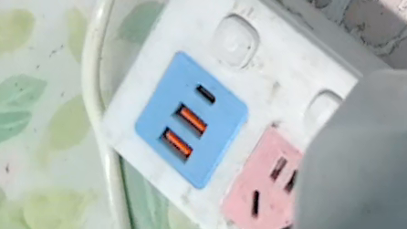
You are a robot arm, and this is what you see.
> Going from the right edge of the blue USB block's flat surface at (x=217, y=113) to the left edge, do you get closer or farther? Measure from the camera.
farther
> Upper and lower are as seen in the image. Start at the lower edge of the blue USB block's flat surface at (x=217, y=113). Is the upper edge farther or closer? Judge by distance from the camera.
closer
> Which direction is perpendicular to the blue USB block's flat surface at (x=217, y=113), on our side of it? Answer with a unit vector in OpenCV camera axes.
x=-0.51, y=0.22, z=-0.83
